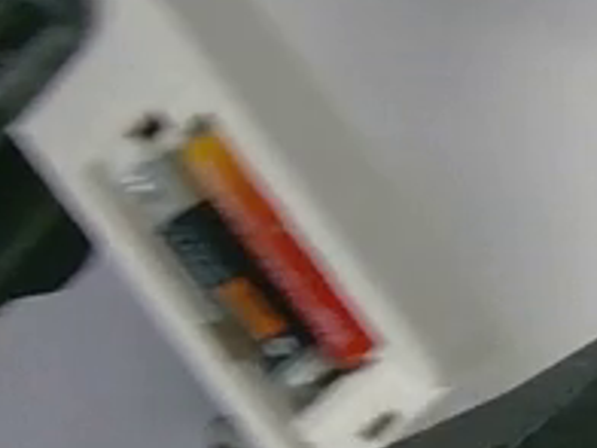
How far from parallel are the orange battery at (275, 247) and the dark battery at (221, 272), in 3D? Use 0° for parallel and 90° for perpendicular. 2°.
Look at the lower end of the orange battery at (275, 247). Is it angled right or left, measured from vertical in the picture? Right.
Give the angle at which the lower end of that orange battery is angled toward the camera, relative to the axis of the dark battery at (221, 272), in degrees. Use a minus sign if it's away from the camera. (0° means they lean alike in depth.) -2
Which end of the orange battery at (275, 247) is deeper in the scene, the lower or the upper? Upper.
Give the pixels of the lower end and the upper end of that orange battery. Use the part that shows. (362, 362) and (184, 126)
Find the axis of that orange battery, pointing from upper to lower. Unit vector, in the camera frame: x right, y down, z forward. [0.53, 0.80, -0.27]
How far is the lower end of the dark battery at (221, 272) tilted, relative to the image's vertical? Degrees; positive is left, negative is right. -38
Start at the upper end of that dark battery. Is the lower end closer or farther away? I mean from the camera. Closer.
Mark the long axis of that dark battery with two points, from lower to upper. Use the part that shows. (315, 393) and (122, 145)
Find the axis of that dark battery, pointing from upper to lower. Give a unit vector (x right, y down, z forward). [0.54, 0.79, -0.29]
